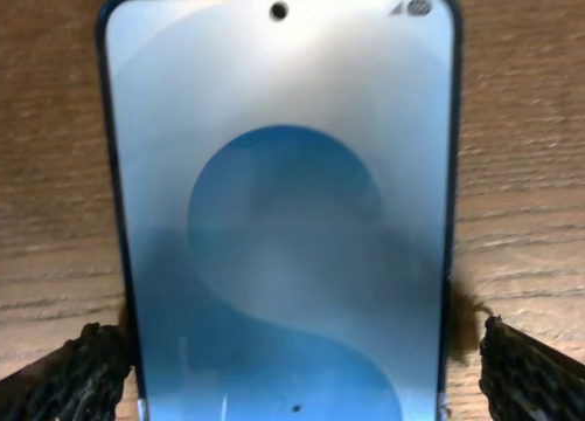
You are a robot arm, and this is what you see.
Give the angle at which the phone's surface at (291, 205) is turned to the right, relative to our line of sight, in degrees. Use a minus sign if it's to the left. -1
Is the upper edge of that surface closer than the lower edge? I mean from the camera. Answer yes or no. Yes.
